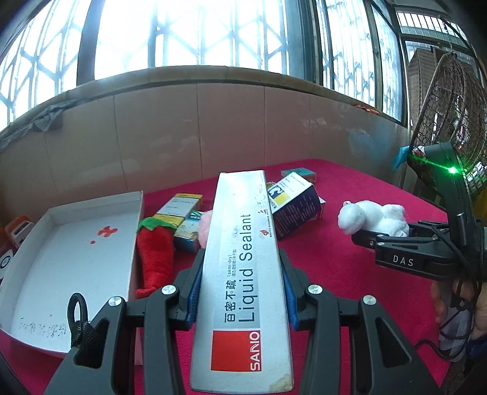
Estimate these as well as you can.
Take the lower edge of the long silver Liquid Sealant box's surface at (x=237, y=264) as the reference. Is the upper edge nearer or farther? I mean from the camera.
Farther.
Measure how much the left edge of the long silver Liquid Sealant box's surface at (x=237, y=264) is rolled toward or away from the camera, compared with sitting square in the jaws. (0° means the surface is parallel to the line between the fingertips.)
5° away.
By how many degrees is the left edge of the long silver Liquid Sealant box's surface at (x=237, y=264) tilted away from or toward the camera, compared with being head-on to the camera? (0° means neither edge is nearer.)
6° away.
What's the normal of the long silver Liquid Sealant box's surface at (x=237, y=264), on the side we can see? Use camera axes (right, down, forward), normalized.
(-0.07, -0.80, -0.59)
